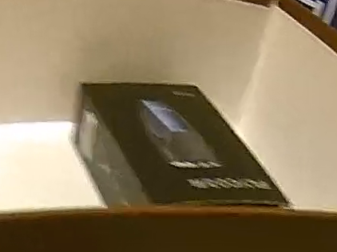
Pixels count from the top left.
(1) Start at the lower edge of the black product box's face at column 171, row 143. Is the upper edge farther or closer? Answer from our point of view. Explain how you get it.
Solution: Normal (right, down, forward): x=0.20, y=-0.85, z=-0.49
Result: farther
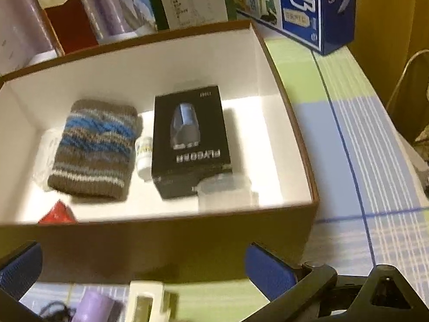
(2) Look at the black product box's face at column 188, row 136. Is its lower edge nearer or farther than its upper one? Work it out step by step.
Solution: Normal (right, down, forward): x=-0.13, y=-0.63, z=-0.77
Result: nearer
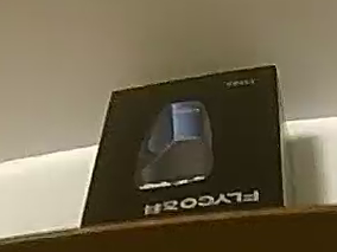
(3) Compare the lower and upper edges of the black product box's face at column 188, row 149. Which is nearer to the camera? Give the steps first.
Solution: Normal (right, down, forward): x=-0.23, y=-0.84, z=-0.48
Result: lower
